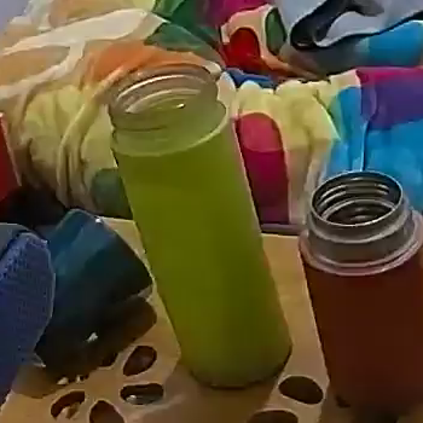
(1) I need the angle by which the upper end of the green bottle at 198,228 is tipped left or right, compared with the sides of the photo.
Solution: 15 deg left
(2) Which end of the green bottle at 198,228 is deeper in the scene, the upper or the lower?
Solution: The lower end
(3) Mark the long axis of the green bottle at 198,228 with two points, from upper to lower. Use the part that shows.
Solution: 160,67 and 243,386
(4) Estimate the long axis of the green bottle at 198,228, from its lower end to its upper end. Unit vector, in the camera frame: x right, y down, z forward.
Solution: (-0.19, -0.83, -0.53)
